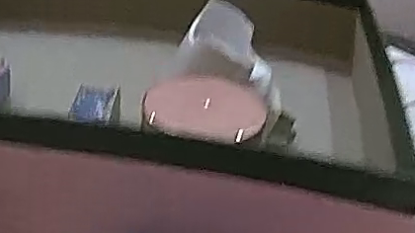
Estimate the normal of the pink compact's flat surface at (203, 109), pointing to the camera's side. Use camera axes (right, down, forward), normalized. x=0.07, y=-0.84, z=-0.54
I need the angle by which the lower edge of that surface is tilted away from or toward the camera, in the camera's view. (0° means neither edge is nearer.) Toward by 58 degrees.
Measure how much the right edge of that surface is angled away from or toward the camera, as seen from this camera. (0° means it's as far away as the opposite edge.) Away by 7 degrees.
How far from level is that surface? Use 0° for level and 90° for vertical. 5 degrees.
